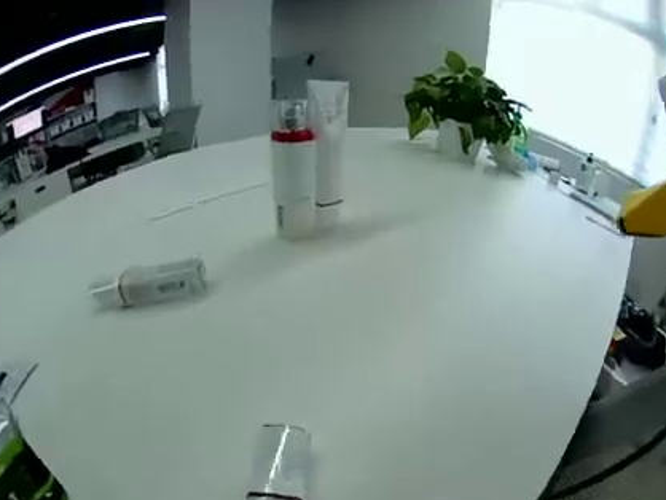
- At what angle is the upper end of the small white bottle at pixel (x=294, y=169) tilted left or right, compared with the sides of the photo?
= left by 3 deg
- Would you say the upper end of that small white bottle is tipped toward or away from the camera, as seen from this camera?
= toward the camera
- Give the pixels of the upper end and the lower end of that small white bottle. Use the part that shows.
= (x=290, y=100) and (x=298, y=239)
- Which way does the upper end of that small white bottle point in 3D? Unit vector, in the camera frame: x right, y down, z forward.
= [0.00, -0.91, -0.42]
